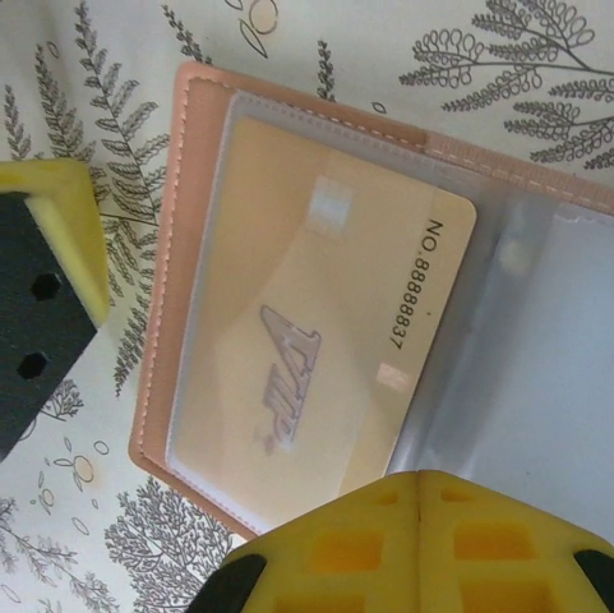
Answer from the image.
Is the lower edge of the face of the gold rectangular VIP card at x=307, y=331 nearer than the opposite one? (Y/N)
N
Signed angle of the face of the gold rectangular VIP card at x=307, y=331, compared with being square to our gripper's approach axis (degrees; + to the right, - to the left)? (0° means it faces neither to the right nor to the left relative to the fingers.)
-27
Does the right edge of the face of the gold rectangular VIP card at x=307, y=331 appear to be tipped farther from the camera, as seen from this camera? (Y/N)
N
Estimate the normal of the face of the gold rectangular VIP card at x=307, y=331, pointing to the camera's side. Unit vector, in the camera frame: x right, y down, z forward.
(-0.61, 0.16, -0.78)
